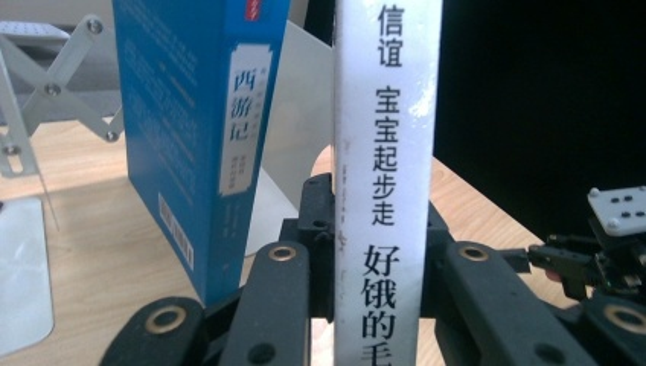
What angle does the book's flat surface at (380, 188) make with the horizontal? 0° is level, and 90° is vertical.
63 degrees.
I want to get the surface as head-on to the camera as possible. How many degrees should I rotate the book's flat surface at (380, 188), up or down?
Turn it up by 13 degrees.
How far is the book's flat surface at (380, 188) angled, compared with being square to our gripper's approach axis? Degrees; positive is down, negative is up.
-7
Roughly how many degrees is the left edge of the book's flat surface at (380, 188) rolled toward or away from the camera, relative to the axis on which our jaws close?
0 degrees.
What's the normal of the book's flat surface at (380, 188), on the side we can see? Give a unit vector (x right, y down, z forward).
[0.00, 0.20, -0.98]
